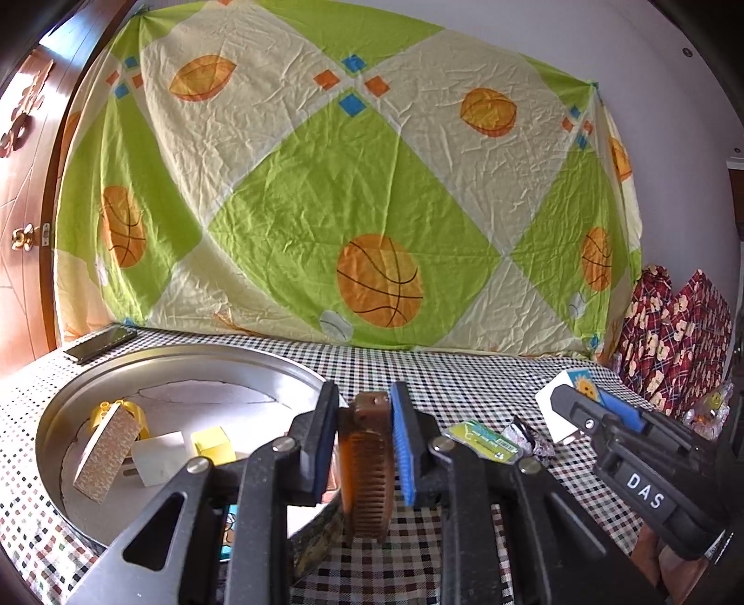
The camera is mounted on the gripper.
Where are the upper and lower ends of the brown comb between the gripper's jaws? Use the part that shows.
(366, 392) and (365, 543)
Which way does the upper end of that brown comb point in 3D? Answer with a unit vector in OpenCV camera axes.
[0.00, -0.94, 0.34]
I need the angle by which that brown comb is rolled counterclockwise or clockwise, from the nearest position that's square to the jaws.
0°
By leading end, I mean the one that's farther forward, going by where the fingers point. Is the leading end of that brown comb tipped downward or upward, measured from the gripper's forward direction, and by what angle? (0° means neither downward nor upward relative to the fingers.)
58° up
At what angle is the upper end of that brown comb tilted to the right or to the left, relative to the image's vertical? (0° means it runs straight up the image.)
0°
